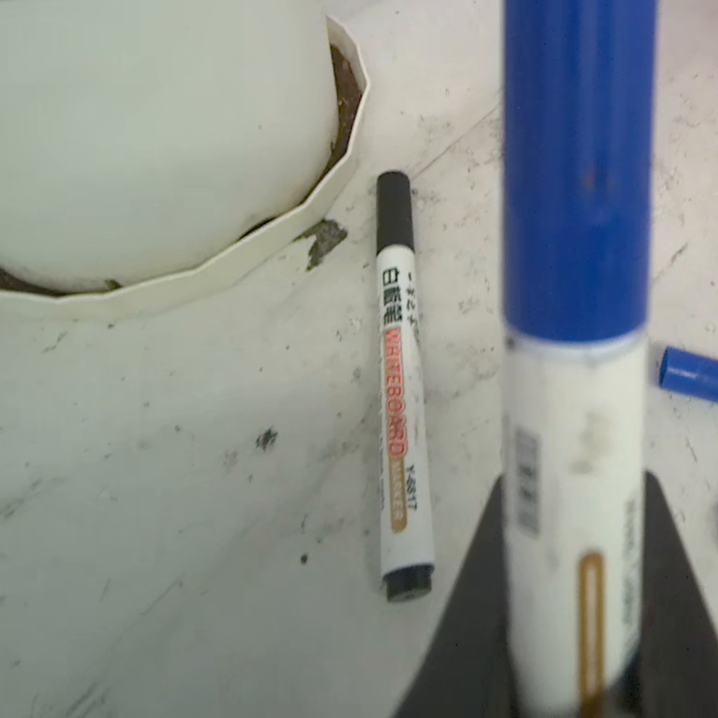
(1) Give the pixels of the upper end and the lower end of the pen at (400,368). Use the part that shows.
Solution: (392,171) and (408,599)
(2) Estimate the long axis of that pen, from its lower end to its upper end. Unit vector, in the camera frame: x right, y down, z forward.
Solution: [-0.04, -0.90, 0.42]
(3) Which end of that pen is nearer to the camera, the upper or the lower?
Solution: lower
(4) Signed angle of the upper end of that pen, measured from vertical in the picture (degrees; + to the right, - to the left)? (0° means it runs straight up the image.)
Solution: -2
